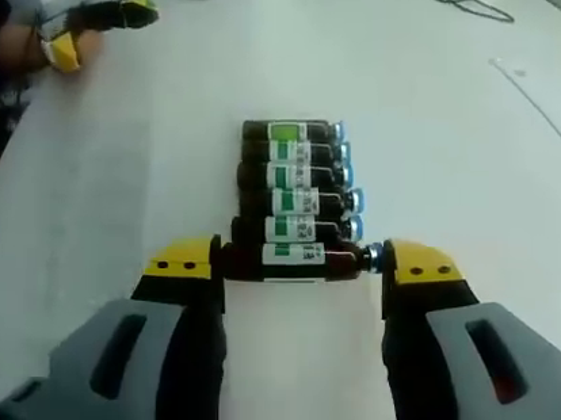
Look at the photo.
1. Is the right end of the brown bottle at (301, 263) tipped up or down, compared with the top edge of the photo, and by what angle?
up by 1 degree
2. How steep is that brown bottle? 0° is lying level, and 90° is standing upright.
2 degrees
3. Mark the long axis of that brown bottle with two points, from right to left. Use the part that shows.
(383, 258) and (218, 260)
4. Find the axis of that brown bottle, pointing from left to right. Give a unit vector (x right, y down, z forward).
[1.00, 0.01, -0.03]
